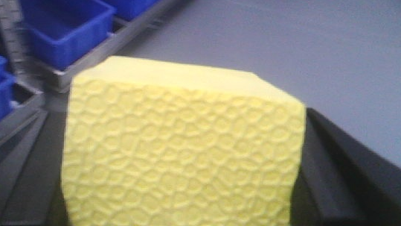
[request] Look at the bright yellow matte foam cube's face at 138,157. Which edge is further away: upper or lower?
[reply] lower
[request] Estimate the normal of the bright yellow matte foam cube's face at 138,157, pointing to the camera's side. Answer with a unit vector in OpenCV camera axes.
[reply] (0.14, 0.34, -0.93)
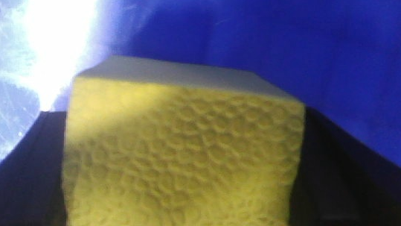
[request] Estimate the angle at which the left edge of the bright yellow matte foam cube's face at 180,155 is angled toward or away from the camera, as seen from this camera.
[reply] toward by 7 deg
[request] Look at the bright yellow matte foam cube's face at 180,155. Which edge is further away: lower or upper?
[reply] lower
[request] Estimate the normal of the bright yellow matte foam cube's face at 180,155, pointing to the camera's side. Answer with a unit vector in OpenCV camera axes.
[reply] (0.17, 0.16, -0.97)
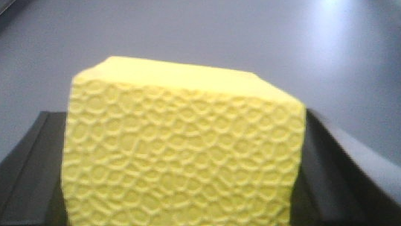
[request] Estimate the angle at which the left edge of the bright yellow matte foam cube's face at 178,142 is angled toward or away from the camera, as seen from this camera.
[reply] toward by 6 deg
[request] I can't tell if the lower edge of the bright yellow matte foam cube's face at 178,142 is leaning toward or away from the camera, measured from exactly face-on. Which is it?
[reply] away
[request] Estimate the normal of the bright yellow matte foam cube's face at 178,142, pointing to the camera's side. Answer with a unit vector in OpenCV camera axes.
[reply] (0.14, 0.48, -0.87)
